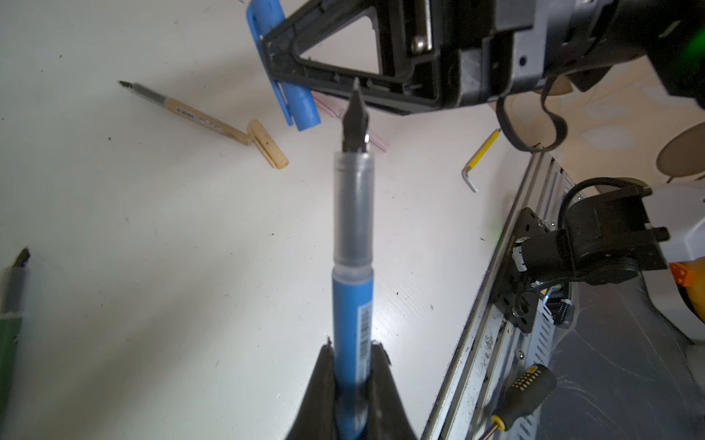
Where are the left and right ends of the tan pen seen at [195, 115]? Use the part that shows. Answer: [119, 80] and [252, 142]
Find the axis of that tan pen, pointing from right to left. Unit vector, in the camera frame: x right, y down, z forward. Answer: (-0.90, -0.36, -0.25)
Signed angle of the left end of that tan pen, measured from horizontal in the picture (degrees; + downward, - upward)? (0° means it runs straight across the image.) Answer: -25
